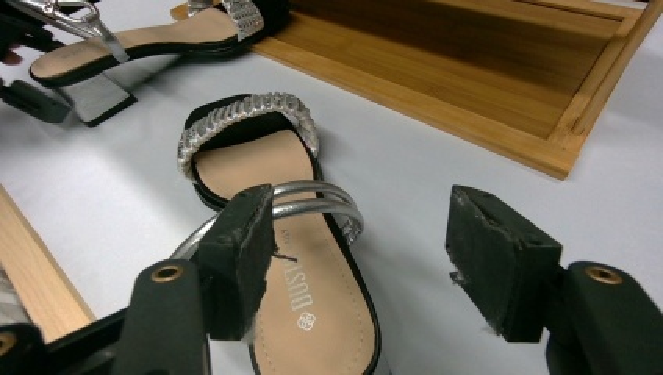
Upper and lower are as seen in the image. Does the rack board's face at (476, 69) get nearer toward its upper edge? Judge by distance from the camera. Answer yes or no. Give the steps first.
Normal (right, down, forward): [-0.10, -0.62, -0.78]
Result: No
